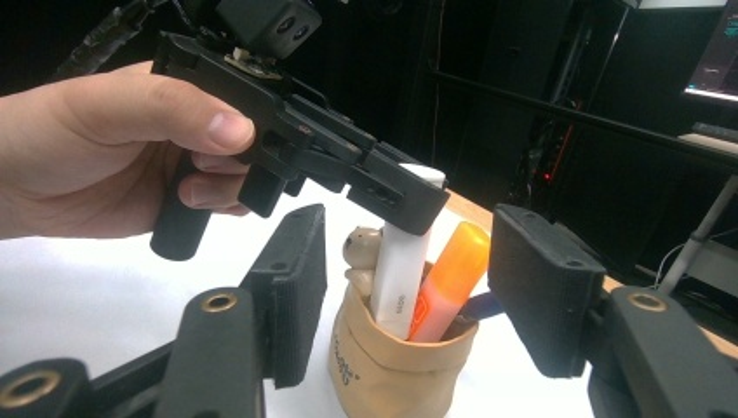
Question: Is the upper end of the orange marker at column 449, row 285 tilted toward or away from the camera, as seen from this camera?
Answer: toward

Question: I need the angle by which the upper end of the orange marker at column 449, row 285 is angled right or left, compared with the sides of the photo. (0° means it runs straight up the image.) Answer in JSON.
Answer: {"direction": "right", "degrees": 29}

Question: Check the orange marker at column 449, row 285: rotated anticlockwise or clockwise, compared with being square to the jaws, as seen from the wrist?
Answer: clockwise

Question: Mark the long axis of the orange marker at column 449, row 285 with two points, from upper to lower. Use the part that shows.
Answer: column 480, row 227 and column 417, row 344

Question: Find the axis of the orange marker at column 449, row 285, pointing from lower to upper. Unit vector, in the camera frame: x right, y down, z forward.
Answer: (0.38, -0.88, -0.30)

